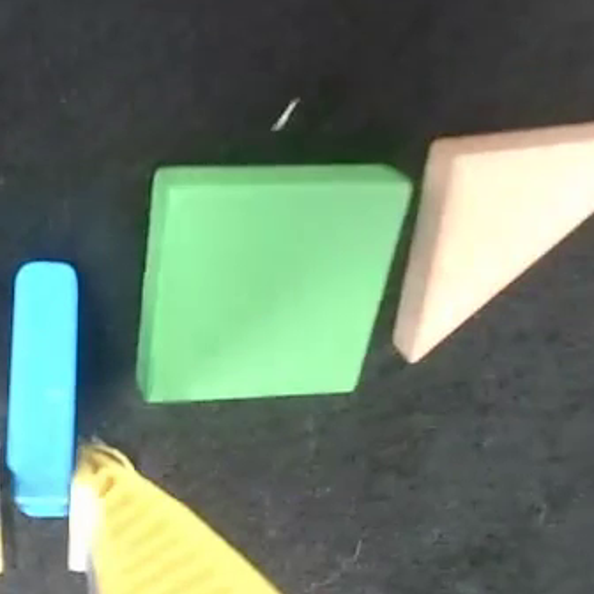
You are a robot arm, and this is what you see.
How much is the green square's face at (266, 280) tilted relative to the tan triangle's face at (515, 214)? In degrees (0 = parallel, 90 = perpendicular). 1 degree
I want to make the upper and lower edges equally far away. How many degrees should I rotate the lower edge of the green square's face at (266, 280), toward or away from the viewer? turn it 30 degrees toward the viewer
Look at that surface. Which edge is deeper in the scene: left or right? the right edge
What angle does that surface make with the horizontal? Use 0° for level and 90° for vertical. 3 degrees
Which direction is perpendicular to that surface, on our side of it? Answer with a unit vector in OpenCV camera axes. [0.39, 0.49, -0.78]
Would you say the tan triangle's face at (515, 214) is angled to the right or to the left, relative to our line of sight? to the right
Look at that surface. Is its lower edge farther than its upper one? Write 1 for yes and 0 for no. 1
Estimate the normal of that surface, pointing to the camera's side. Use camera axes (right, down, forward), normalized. [0.38, 0.49, -0.79]
